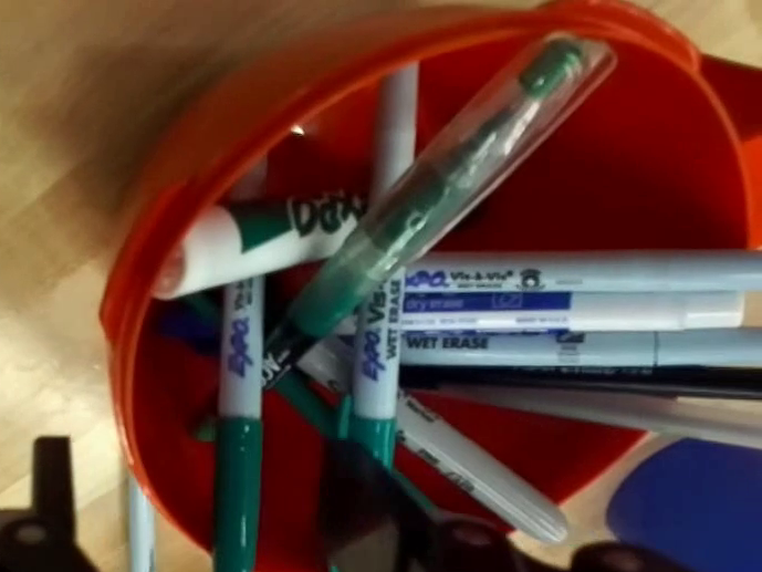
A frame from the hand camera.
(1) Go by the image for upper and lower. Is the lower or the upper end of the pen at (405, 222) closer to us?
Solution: The upper end.
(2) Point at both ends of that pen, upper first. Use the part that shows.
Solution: (592, 34) and (254, 373)
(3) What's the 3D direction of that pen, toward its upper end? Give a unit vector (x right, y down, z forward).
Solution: x=0.62, y=-0.63, z=-0.47
